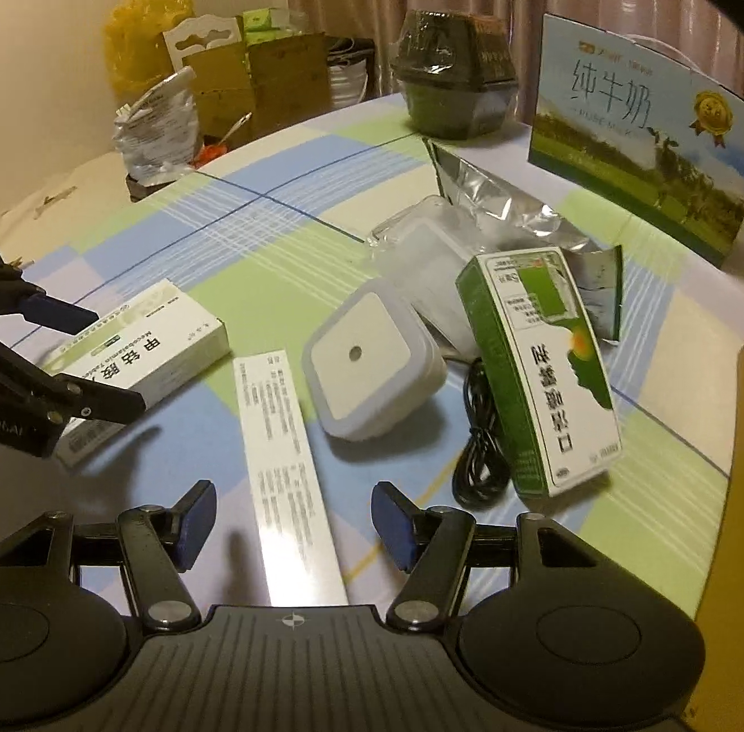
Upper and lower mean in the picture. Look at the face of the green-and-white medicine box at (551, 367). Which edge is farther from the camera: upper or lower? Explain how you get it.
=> Normal (right, down, forward): x=0.18, y=-0.25, z=-0.95
Result: the upper edge
